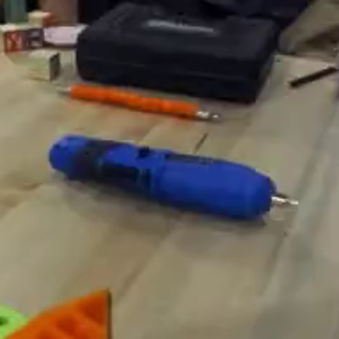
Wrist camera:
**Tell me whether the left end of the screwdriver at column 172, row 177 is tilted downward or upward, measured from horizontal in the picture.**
Up

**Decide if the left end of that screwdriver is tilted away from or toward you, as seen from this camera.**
Away

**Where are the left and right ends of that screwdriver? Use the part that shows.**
column 50, row 150 and column 297, row 205

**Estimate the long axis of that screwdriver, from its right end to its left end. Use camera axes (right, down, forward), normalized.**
[-0.92, -0.20, 0.33]

